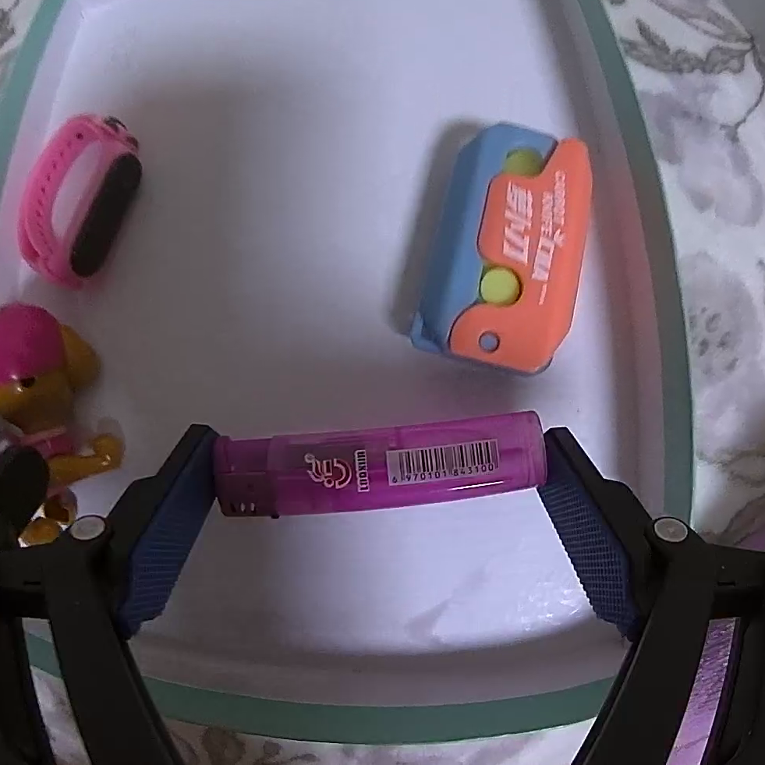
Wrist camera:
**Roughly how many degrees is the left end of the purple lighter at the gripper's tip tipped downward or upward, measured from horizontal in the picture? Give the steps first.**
Ends: left (213, 481); right (544, 443)
Result: 7° down

